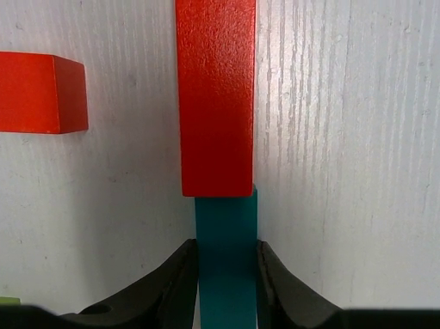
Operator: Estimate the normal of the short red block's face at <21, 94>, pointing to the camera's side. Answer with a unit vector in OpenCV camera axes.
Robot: (0.00, 0.16, -0.99)
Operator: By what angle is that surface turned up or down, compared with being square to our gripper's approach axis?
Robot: 34 degrees up
